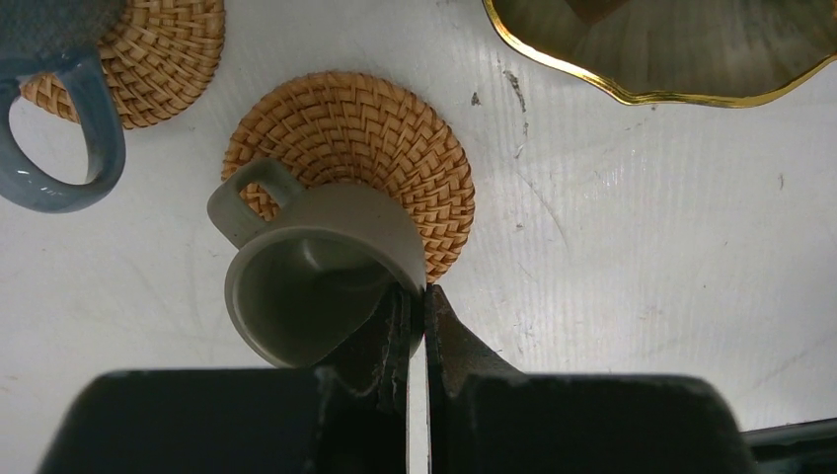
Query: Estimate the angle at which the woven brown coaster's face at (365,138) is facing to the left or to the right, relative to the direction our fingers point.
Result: 2 degrees right
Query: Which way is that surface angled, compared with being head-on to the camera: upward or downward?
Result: Down
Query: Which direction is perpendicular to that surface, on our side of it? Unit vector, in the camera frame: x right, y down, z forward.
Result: x=0.01, y=0.42, z=-0.91
